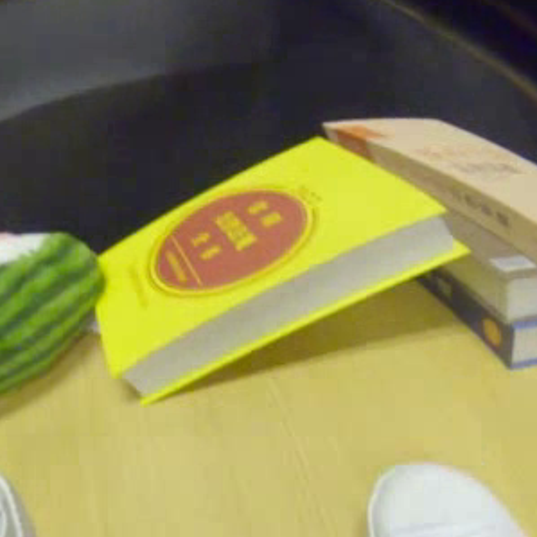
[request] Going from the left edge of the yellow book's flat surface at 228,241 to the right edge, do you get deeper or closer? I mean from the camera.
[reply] Closer
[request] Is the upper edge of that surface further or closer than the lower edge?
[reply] Further
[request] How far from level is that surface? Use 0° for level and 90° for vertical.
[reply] 20 degrees
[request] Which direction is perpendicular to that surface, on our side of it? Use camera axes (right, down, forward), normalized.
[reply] (-0.46, -0.68, -0.57)
